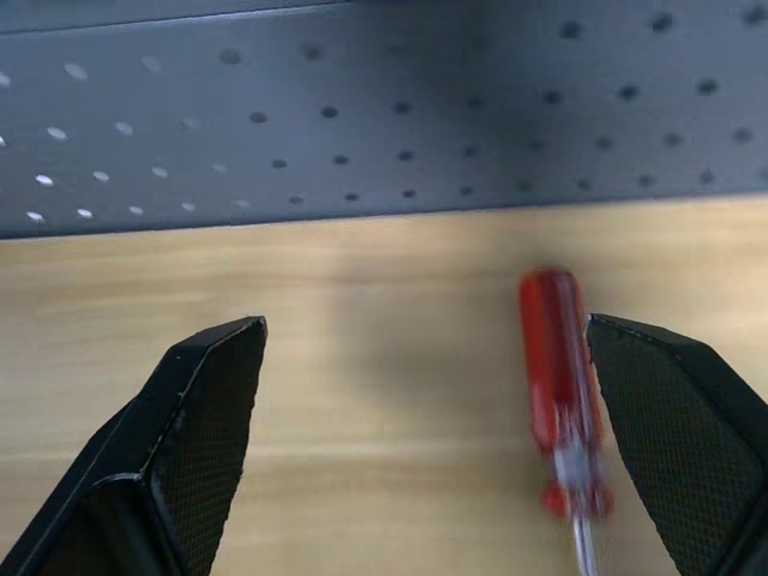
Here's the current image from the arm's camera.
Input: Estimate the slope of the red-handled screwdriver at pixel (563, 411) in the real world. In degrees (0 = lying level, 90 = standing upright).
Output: 5°
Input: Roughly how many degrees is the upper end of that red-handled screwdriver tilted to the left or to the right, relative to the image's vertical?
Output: Left by 8°
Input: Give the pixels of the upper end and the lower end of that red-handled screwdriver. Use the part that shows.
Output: (544, 269) and (584, 575)
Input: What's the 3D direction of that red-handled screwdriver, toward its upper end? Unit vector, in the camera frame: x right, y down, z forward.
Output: (0.00, -0.93, 0.37)
